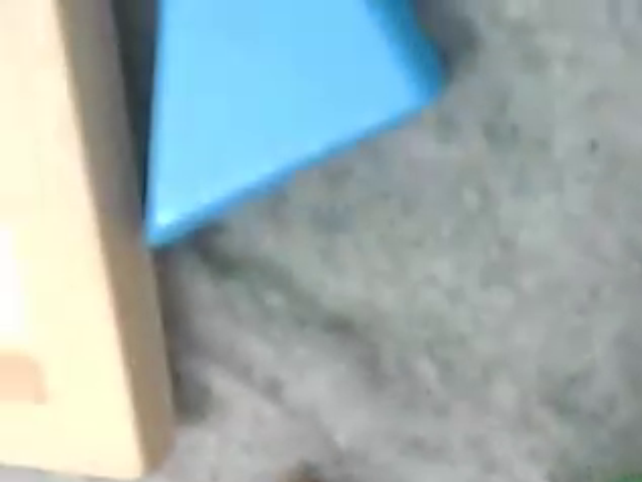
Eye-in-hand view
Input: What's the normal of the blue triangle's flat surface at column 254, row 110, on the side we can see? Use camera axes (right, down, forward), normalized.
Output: [-0.34, 0.33, -0.88]
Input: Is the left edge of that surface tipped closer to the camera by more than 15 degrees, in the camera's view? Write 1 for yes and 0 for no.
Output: 0
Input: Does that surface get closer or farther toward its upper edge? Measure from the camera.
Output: closer
